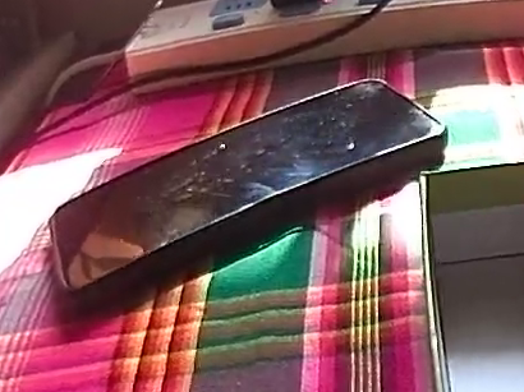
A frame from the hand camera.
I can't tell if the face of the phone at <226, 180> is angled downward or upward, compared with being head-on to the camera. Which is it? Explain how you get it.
Normal (right, down, forward): [-0.23, -0.84, -0.49]
Result: up
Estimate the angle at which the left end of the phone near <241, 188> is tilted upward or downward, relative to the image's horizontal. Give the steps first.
Ends: left <53, 284>; right <439, 108>
Result: down by 25 deg
